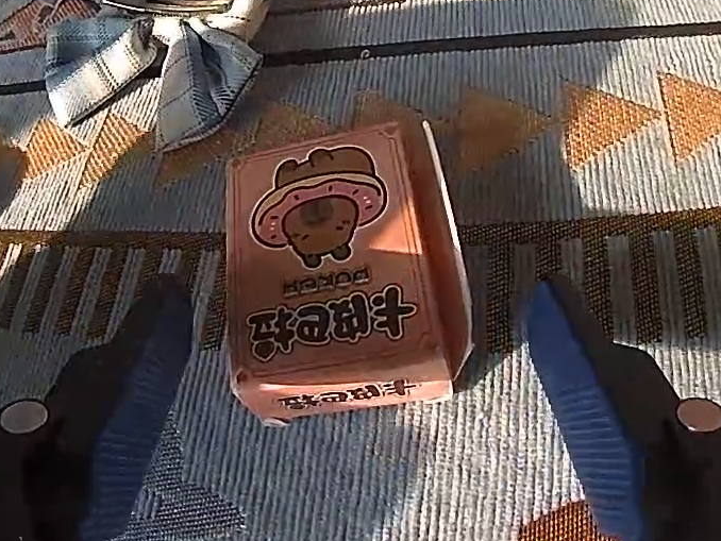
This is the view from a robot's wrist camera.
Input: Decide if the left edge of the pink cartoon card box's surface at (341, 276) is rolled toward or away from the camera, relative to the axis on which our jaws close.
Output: away
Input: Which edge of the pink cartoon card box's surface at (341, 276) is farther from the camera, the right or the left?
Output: left
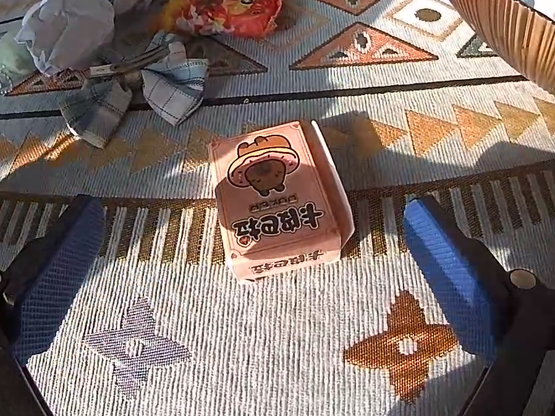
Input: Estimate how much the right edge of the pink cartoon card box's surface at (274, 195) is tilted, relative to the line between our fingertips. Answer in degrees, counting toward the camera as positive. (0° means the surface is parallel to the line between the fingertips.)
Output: 8
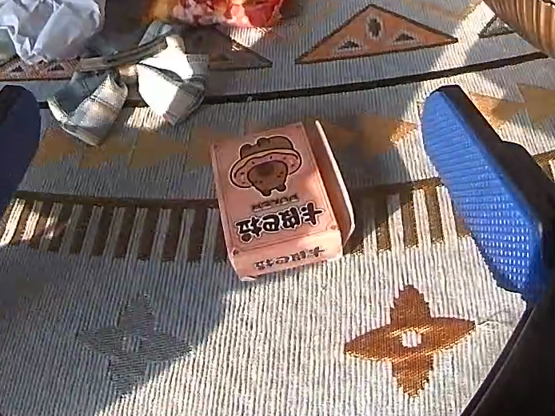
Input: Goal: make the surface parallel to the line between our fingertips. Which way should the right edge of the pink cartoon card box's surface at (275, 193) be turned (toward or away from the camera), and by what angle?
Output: turn it 11 degrees away from the camera
